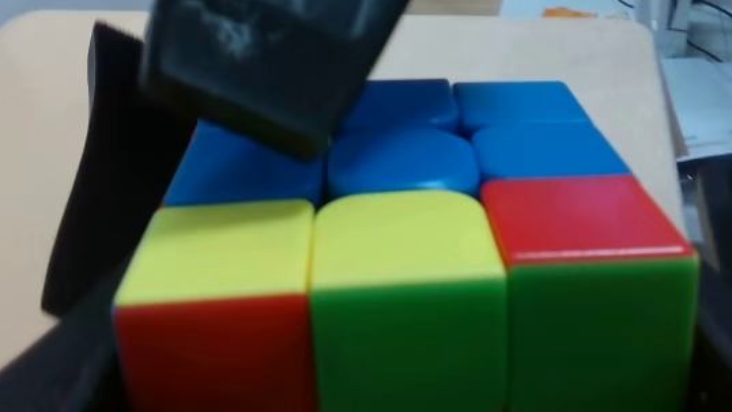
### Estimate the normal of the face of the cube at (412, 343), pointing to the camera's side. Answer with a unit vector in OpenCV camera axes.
[0.06, 0.39, -0.92]

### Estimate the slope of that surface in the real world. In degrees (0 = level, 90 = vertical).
72 degrees.

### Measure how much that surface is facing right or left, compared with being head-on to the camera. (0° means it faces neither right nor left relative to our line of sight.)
Right by 7 degrees.

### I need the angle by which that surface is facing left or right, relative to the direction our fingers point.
Right by 3 degrees.

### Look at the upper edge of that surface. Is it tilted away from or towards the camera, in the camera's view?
Towards the camera.

